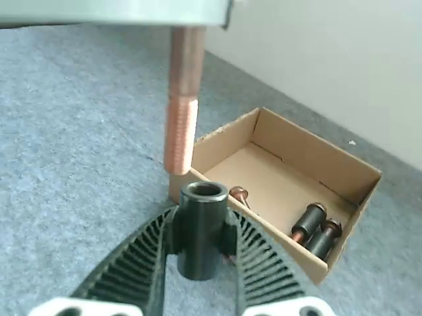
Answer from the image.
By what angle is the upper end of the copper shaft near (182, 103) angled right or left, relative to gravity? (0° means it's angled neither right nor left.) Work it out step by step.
Ends: upper (190, 25); lower (175, 174)
Axis, lower to upper (right, down, forward): (0.14, -0.89, -0.43)
Up: (0.16, -0.77, -0.62)
Result: 1 degree left
